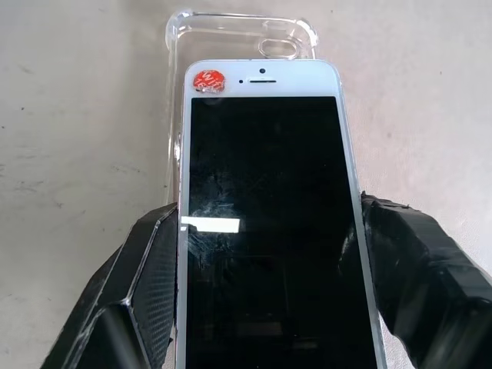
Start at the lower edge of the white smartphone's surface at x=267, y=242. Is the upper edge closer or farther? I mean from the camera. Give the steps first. Normal (right, down, forward): [0.03, -0.37, -0.93]
Result: Farther
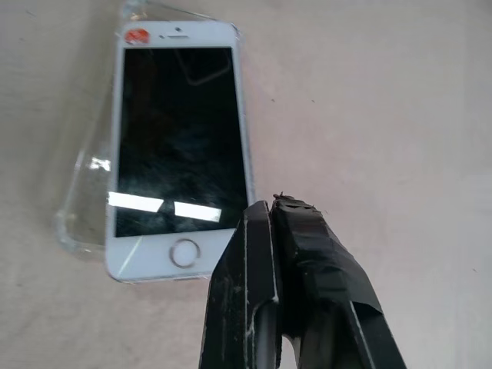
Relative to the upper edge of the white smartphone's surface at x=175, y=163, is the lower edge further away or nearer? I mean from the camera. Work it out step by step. Normal (right, down, forward): [0.20, -0.29, -0.94]
Result: Nearer
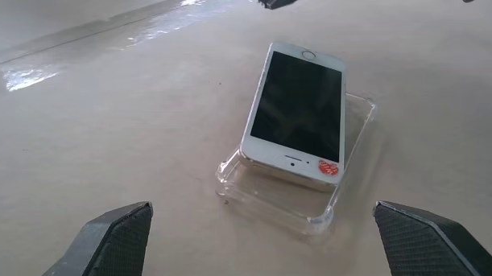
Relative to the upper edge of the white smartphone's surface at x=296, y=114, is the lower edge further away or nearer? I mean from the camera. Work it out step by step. Normal (right, down, forward): [0.16, -0.67, -0.73]
Result: Nearer
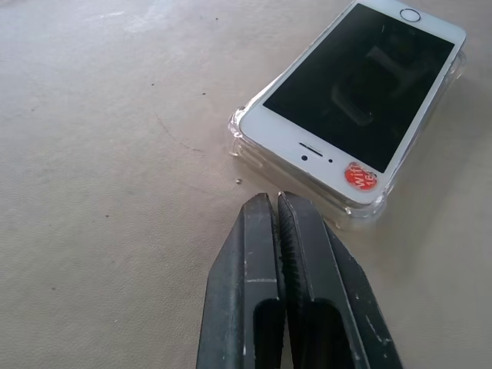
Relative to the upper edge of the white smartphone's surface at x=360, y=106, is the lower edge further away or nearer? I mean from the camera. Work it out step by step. Normal (right, down, forward): [0.04, -0.47, -0.88]
Result: Nearer
